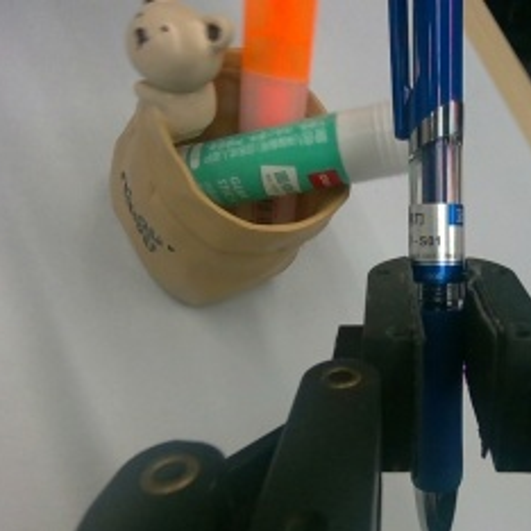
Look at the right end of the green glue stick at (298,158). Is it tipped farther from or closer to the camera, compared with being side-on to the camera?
Closer
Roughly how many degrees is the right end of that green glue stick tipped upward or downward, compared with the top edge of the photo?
11 degrees up
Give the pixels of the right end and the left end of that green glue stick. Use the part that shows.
(404,138) and (186,179)
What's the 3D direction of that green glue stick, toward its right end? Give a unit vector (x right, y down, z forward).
x=0.90, y=-0.14, z=-0.42
